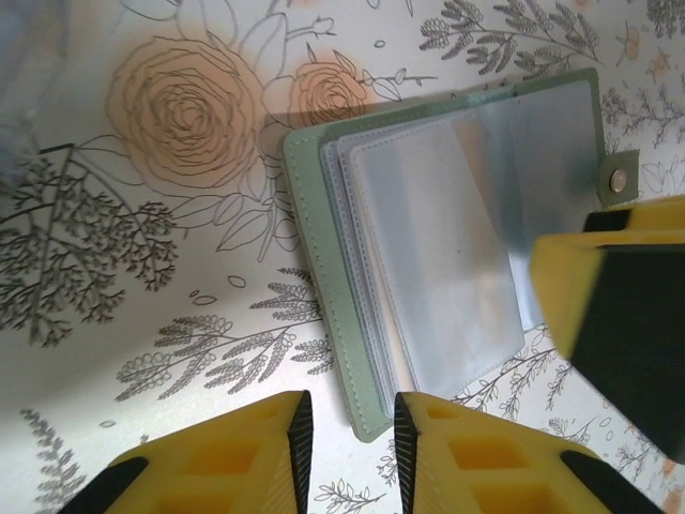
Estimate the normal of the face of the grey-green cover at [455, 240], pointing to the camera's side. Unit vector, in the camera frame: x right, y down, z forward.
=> x=0.57, y=0.05, z=-0.82
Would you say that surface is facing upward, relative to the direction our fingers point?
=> yes
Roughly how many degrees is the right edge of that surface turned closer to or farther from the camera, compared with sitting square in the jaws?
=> 36 deg farther from the camera
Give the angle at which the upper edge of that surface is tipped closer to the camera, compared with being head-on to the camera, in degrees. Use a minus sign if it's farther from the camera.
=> 2
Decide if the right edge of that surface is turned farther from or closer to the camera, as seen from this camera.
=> farther from the camera
